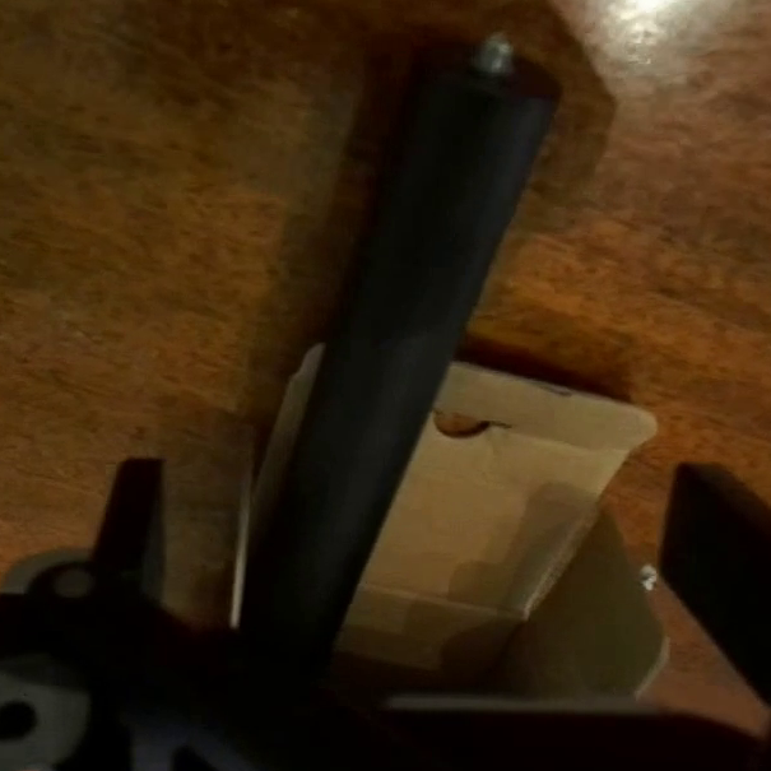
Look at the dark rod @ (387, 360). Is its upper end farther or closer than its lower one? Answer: closer
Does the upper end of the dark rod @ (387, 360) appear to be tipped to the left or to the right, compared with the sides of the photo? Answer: right
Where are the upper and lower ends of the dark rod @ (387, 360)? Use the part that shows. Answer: (510, 41) and (271, 659)
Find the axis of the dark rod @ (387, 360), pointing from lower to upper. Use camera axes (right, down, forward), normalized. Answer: (0.31, -0.80, -0.52)
